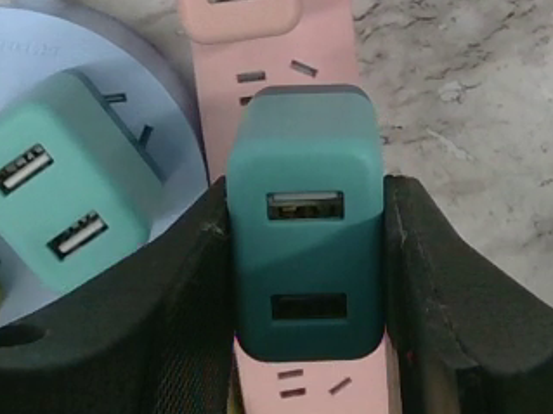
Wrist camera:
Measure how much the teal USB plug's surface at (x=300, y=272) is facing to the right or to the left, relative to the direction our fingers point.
0°.

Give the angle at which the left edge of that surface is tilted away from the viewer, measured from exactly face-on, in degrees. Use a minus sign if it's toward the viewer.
3

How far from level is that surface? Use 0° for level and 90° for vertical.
8°.

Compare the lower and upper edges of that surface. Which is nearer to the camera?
The upper edge.

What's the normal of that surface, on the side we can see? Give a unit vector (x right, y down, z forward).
(-0.08, 0.35, -0.93)

